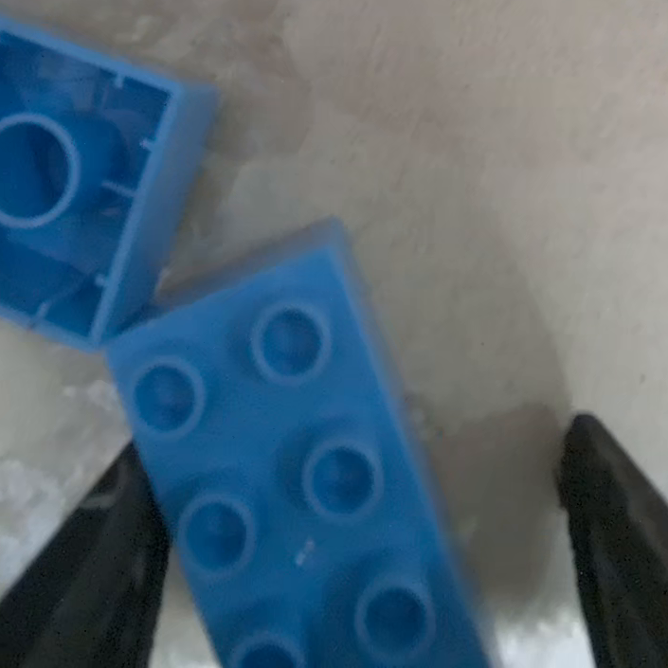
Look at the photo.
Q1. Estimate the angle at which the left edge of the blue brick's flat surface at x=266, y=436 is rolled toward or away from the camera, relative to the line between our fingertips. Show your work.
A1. Normal (right, down, forward): x=-0.05, y=0.32, z=-0.95
Line between the fingertips: x=1.00, y=0.00, z=-0.04
Result: 0°

